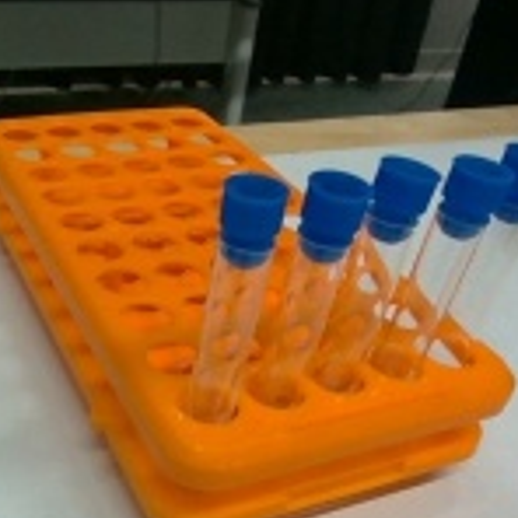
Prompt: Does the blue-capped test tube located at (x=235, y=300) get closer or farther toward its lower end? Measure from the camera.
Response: farther

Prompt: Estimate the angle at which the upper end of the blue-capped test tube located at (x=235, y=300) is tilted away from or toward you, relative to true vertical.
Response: toward by 2°

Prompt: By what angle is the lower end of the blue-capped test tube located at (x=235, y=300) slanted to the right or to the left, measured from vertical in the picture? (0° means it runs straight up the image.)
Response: left by 12°

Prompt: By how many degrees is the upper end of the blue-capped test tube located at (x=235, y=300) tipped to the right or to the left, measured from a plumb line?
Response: right by 1°

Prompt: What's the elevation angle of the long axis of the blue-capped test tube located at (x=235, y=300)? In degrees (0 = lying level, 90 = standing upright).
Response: 88°

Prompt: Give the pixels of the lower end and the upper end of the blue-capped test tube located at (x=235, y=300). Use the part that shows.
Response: (x=208, y=422) and (x=261, y=175)

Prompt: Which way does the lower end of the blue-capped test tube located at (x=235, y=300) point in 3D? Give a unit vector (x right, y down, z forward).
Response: (-0.18, 0.83, 0.53)

